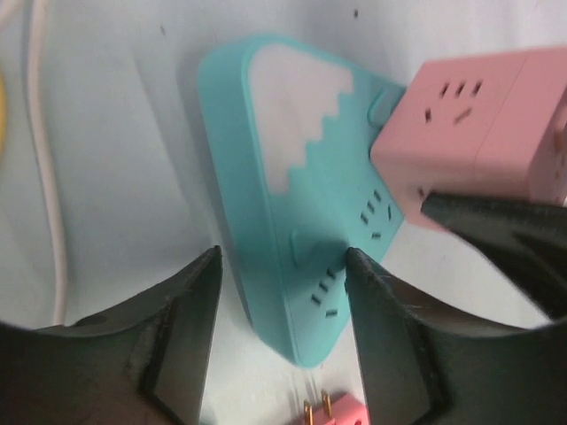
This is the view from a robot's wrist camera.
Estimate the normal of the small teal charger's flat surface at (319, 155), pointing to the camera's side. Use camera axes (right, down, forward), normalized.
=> (0.59, 0.15, -0.80)
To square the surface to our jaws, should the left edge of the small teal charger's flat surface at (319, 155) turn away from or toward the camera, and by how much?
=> turn it away from the camera by 37°
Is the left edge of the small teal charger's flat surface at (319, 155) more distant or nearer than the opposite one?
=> nearer
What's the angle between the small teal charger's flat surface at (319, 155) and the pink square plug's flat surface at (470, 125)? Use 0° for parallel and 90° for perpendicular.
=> 85°
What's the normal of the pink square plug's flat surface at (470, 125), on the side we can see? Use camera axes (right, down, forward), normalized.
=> (-0.56, -0.55, -0.63)
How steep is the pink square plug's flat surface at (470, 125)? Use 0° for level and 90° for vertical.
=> 78°
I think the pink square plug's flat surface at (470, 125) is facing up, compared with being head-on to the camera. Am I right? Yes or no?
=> yes
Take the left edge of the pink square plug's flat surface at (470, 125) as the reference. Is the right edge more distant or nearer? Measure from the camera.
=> nearer
